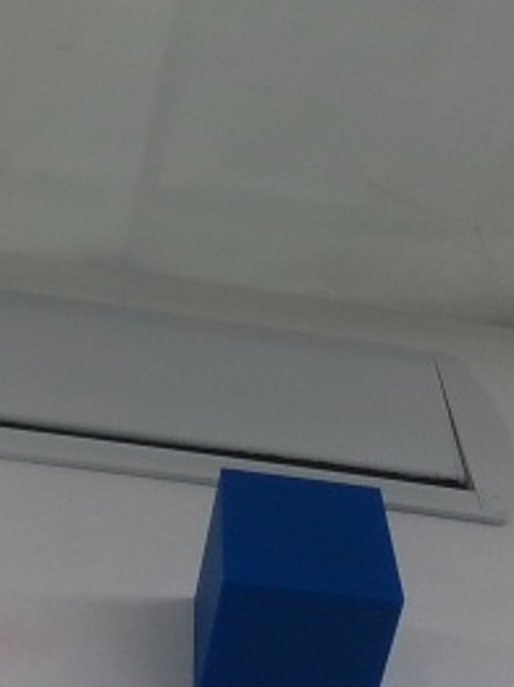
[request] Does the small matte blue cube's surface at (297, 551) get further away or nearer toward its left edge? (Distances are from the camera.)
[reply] Nearer.
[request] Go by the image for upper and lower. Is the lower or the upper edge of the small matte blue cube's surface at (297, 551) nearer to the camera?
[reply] Lower.
